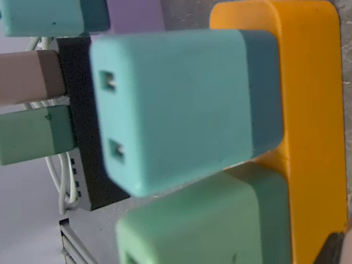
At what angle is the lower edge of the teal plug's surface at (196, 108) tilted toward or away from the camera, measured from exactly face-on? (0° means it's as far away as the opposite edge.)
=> 8° away
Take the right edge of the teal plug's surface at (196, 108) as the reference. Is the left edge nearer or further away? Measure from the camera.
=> nearer
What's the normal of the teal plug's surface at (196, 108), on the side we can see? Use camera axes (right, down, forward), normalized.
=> x=0.41, y=0.17, z=-0.89
